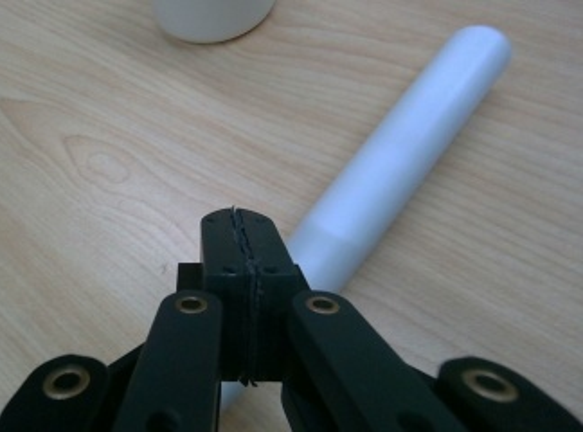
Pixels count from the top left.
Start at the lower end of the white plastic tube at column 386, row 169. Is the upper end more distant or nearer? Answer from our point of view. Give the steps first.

Ends: upper column 493, row 28; lower column 303, row 280
Axis, lower to upper (right, down, forward): x=0.58, y=-0.74, z=0.34
Result: more distant

